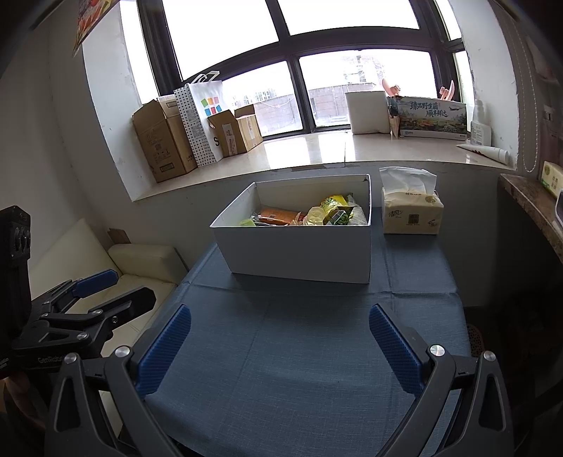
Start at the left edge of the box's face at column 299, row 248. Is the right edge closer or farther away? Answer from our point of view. closer
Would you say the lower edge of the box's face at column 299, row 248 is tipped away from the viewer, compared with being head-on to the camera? yes
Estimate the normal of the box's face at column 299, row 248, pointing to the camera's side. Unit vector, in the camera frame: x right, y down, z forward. [-0.32, 0.57, -0.75]
